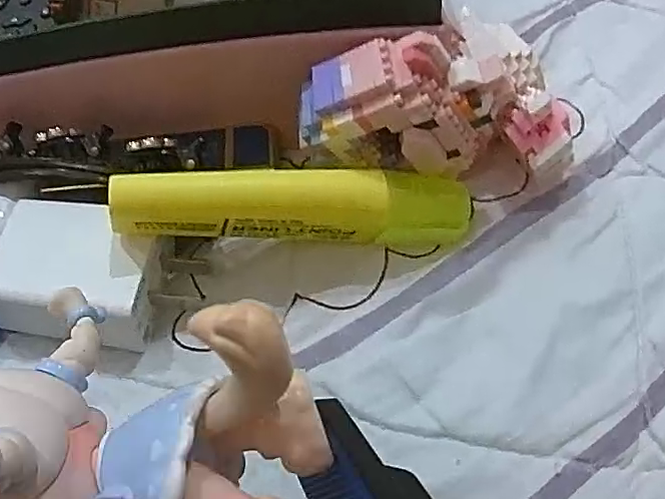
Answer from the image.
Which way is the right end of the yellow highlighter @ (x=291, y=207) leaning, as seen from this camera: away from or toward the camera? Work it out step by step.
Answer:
Ends: right (x=474, y=214); left (x=106, y=203)
Axis, left to right (right, down, forward): [0.97, 0.02, 0.26]
Result: Away from the camera.
